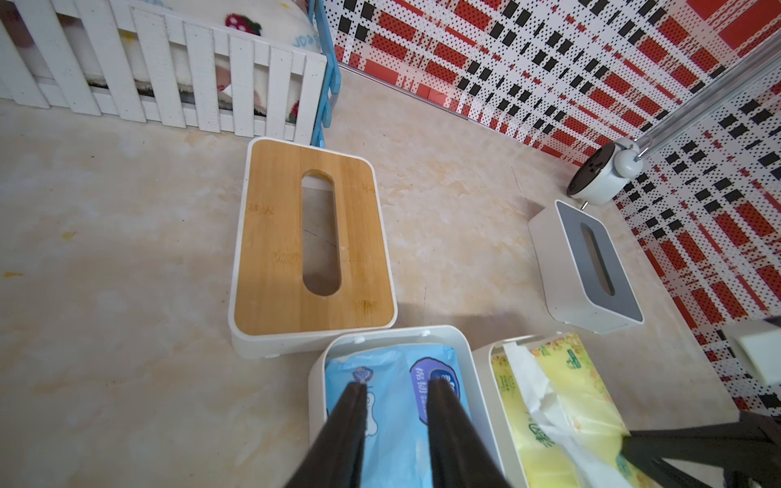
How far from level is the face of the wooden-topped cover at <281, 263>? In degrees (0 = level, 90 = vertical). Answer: 0 degrees.
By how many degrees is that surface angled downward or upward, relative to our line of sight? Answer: Up by 27 degrees.
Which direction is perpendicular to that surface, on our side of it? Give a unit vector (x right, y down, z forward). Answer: x=0.41, y=-0.50, z=-0.77
